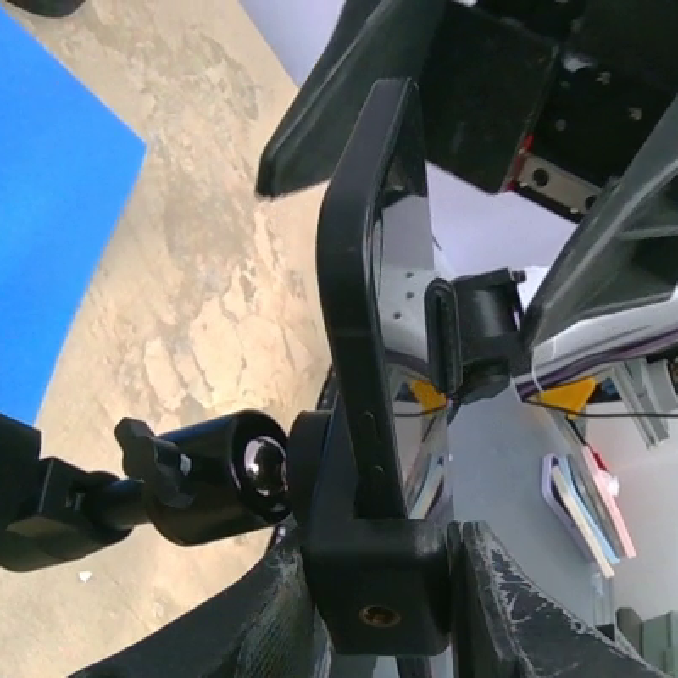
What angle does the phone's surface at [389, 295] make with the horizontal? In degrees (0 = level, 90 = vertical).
22°

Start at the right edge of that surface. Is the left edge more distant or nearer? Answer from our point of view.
nearer

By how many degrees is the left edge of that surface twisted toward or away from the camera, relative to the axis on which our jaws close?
80° toward

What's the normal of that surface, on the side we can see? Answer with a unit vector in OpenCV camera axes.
x=0.95, y=-0.04, z=-0.30

